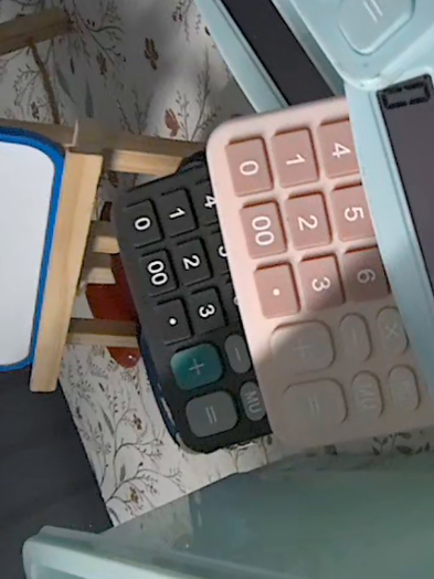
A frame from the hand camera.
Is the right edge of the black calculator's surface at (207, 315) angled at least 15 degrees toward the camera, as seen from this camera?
Yes
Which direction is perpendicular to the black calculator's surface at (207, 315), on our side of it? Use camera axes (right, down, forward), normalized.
x=-0.38, y=0.11, z=-0.92
